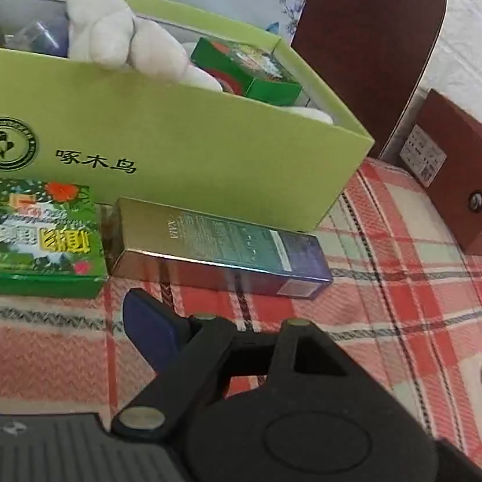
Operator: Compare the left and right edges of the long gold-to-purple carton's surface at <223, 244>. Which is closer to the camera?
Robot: the left edge
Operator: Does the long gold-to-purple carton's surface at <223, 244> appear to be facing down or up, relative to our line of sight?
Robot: up
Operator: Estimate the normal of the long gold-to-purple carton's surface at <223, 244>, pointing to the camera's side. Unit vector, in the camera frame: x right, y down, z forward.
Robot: [0.50, -0.62, -0.60]
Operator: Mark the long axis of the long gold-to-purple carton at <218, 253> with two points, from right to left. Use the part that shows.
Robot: <333, 271> and <102, 233>
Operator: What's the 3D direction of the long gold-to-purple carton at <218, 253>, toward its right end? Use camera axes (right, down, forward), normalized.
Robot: [0.83, 0.15, 0.53]
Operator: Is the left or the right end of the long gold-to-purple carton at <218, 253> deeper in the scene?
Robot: the right end
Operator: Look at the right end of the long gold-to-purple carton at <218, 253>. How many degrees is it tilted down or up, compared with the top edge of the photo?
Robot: 9° down
